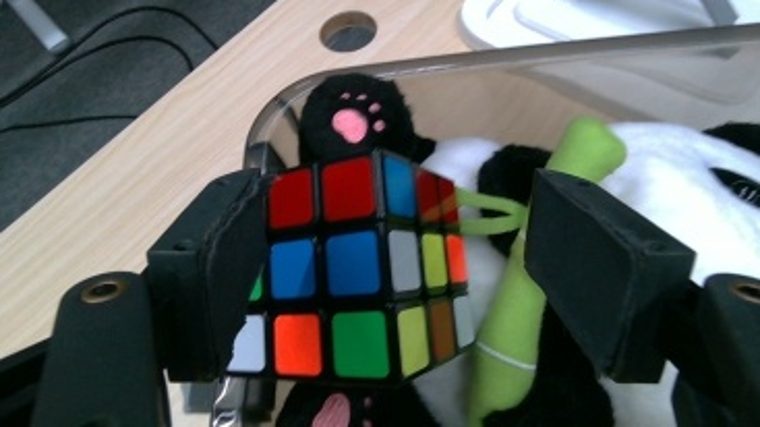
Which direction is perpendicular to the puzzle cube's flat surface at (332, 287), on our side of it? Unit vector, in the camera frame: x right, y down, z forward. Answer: [-0.44, -0.16, -0.89]
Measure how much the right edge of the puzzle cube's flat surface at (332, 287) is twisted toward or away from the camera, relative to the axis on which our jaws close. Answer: 28 degrees toward
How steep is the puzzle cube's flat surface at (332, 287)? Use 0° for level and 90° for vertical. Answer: 24 degrees
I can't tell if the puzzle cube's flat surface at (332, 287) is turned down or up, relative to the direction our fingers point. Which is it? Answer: Up
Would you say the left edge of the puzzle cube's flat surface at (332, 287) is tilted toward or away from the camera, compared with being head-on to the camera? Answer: Away
